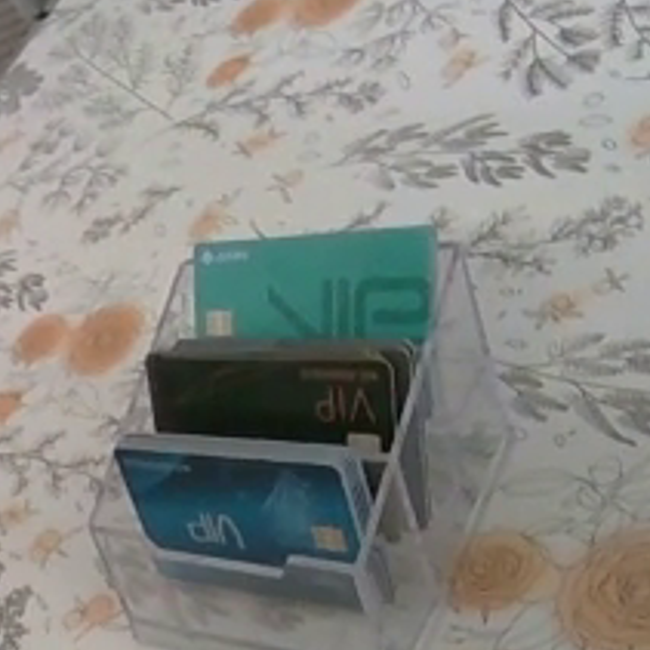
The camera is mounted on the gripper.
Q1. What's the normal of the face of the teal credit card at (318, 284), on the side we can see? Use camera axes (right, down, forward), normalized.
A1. [-0.55, -0.05, -0.84]

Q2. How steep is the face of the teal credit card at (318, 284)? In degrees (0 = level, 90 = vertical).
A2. 36°

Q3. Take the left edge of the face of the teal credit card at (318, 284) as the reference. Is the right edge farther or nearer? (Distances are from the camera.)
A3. nearer

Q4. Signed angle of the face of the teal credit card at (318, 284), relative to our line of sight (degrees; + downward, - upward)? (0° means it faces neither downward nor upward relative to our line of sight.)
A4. -5

